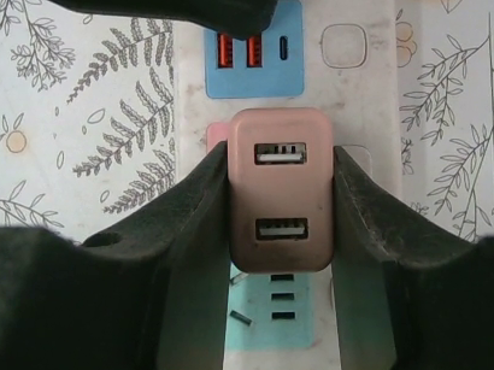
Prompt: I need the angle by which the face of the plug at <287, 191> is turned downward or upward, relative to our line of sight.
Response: Downward by 6 degrees

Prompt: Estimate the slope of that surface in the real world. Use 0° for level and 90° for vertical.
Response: 3 degrees

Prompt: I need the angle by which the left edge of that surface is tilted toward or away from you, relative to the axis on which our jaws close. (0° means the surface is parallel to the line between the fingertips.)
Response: 0 degrees

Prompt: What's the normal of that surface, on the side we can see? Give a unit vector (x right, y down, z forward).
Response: x=-0.08, y=0.09, z=-0.99

